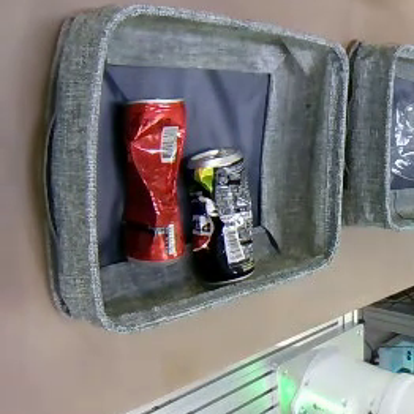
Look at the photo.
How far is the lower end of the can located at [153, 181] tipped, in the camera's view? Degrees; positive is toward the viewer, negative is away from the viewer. -7
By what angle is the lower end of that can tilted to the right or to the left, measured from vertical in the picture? 1 degree left
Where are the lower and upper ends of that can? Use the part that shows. [154, 261] and [156, 100]
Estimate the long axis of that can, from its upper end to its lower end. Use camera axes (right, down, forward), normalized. (0.00, 0.99, 0.17)
